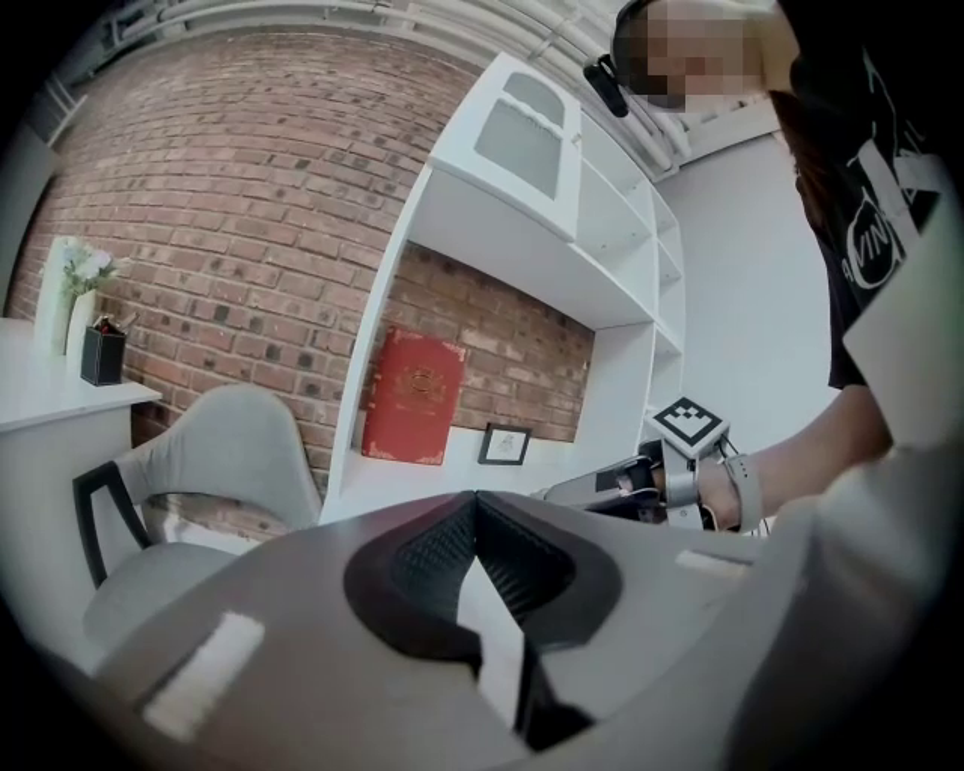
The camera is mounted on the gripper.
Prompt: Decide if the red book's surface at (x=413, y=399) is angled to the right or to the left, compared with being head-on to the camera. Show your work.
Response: Normal (right, down, forward): x=0.44, y=0.06, z=-0.90
Result: right

